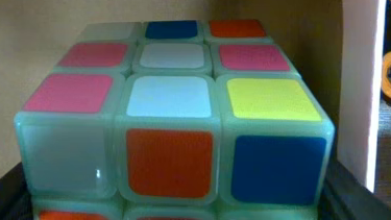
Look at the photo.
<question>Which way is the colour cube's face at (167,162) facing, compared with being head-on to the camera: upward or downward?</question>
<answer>Downward</answer>
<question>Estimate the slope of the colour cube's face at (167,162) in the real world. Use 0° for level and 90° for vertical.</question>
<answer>16°</answer>
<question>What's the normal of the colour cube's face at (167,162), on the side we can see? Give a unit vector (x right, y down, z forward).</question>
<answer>x=0.05, y=0.55, z=-0.83</answer>
